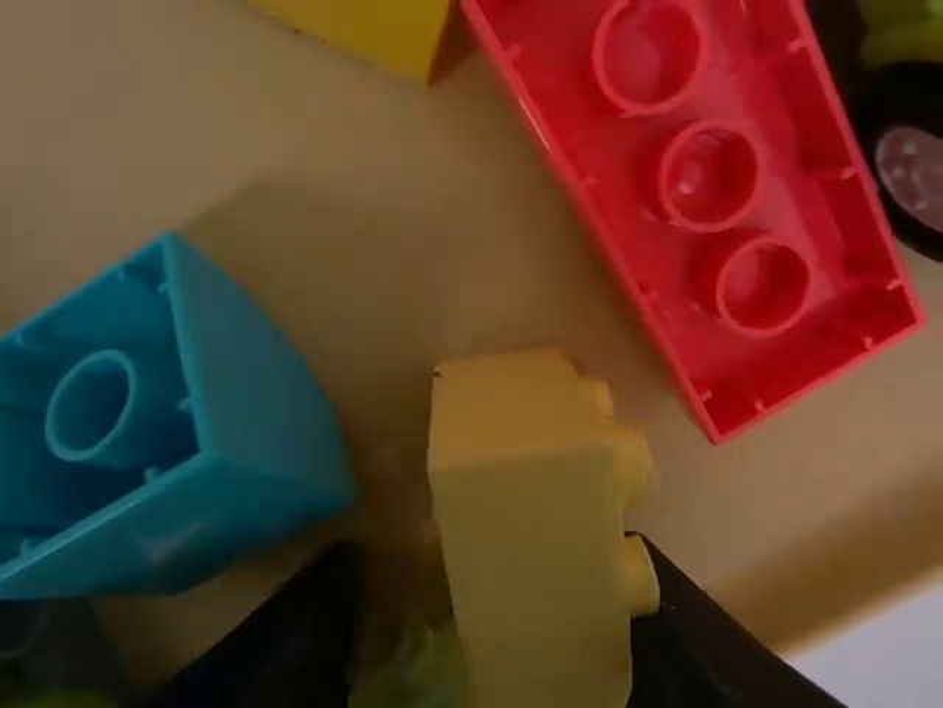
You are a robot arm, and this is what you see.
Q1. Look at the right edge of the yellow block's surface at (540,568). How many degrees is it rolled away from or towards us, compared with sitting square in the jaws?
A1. 1 degree away from us

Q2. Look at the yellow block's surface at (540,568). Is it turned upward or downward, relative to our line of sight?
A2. downward

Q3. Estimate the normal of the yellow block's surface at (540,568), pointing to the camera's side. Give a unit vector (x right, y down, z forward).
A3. x=0.00, y=0.26, z=-0.96

